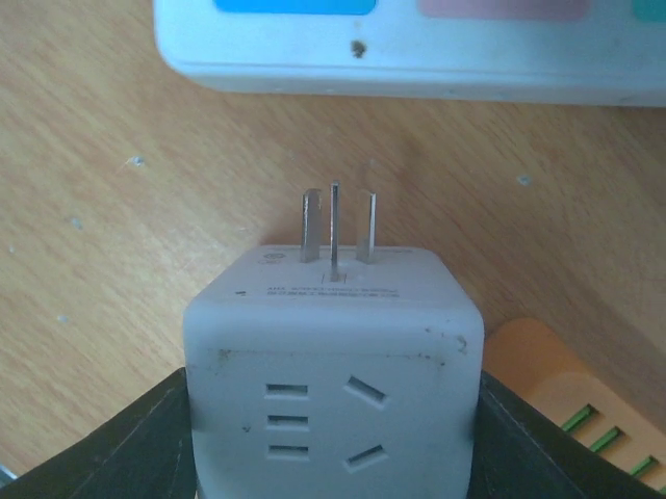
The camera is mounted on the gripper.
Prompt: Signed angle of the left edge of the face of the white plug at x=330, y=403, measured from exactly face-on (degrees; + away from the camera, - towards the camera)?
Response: 3

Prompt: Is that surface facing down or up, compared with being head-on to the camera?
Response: down

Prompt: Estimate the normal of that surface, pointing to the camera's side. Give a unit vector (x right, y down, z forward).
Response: [-0.04, 0.23, -0.97]

